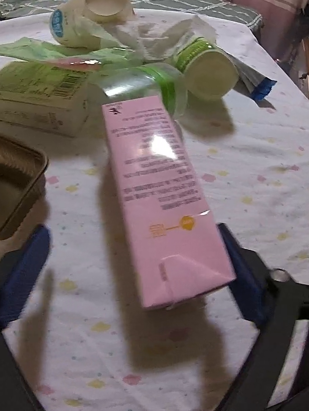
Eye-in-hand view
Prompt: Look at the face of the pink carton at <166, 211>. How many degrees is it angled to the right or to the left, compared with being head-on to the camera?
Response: right by 5 deg

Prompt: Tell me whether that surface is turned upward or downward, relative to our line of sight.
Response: up

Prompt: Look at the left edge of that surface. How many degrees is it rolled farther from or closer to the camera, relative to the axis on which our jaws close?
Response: farther by 5 deg

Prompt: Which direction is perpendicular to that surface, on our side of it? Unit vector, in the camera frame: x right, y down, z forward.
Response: [0.03, -0.44, -0.90]

